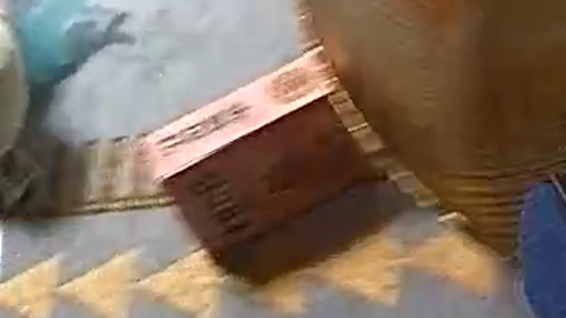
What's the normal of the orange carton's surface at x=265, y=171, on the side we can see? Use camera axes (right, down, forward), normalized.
[0.39, 0.63, -0.68]

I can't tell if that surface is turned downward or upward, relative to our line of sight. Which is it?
Down.

